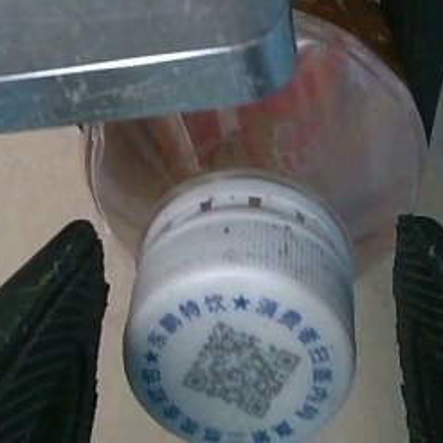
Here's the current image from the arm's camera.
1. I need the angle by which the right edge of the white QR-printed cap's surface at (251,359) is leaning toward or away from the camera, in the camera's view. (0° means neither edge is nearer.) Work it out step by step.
Normal (right, down, forward): [-0.05, 0.60, -0.80]
Result: 2° toward
